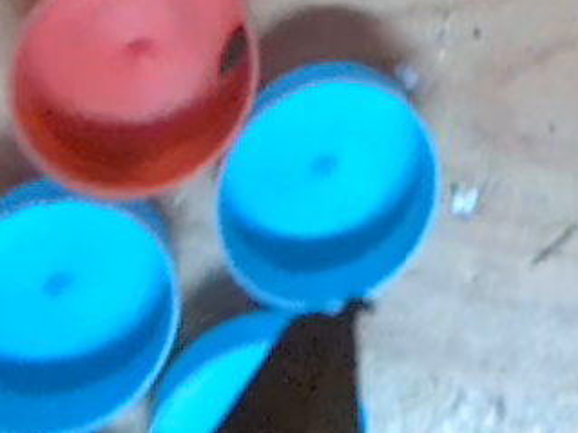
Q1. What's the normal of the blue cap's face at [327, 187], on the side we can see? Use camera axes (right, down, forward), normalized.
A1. [0.03, 0.54, -0.84]

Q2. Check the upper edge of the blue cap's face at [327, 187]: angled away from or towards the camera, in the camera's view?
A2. towards the camera

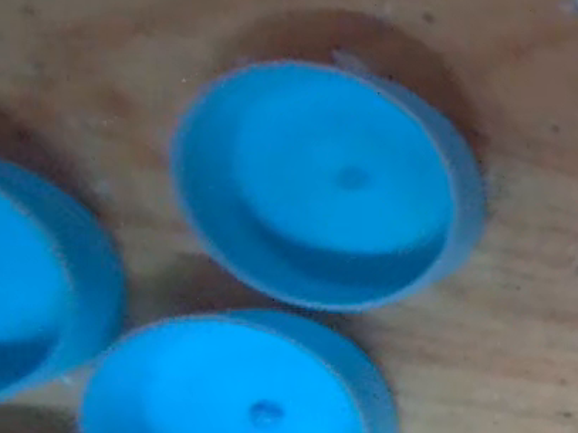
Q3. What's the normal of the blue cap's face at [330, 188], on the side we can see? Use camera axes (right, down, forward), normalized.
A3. [-0.43, 0.26, -0.87]

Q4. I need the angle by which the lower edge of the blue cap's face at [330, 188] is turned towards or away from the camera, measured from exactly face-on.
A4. 15 degrees away from the camera

